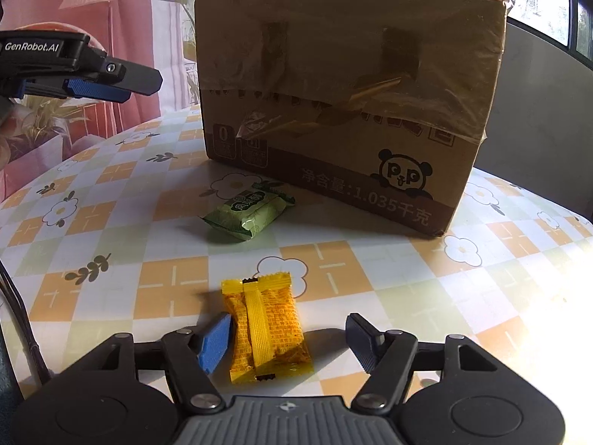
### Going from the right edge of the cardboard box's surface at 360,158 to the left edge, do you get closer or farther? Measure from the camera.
Farther.

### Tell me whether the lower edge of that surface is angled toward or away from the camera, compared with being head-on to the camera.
Away.

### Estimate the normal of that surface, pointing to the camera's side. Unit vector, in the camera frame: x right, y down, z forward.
x=-0.52, y=0.51, z=-0.68

